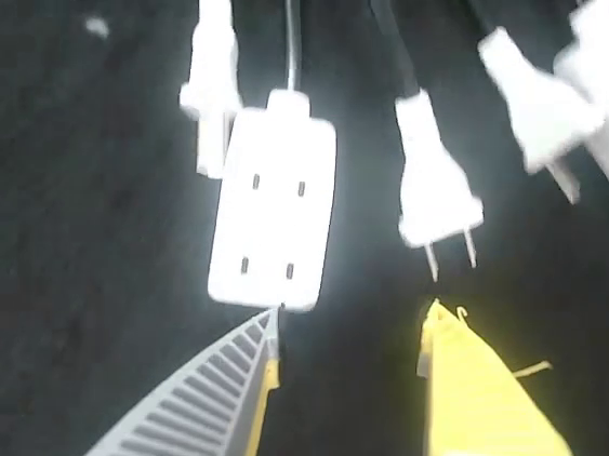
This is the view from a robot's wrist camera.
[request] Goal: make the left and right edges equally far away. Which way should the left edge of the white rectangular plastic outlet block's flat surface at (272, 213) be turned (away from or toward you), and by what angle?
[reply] Turn it away from me by 1°.
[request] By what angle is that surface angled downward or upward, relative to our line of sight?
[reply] 0°.
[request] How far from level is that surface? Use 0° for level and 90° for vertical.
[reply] 4°.
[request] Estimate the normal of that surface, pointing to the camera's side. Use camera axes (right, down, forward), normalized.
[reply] x=0.09, y=0.03, z=-1.00
